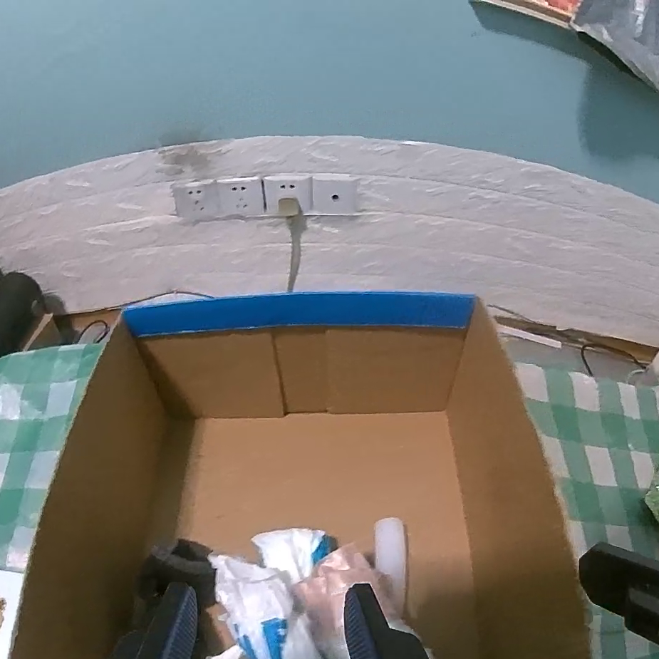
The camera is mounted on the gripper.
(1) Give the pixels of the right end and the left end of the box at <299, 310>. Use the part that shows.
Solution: <474, 313> and <123, 325>
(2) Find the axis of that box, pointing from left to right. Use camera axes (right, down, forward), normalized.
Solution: [1.00, -0.02, 0.00]
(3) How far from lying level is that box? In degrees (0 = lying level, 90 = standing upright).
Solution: 1°.
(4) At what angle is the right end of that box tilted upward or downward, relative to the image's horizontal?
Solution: Upward by 2°.
